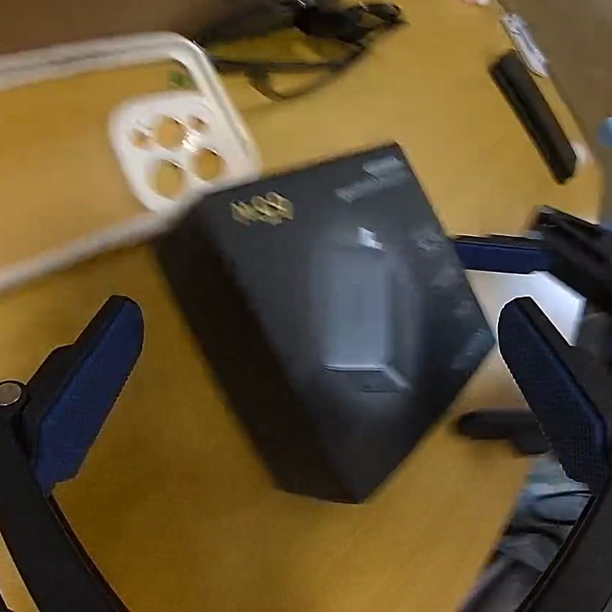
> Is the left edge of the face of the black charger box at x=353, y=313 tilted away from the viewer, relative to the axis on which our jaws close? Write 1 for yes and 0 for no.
0
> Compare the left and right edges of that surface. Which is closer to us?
left
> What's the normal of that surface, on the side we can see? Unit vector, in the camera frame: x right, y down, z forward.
x=0.54, y=-0.20, z=-0.81
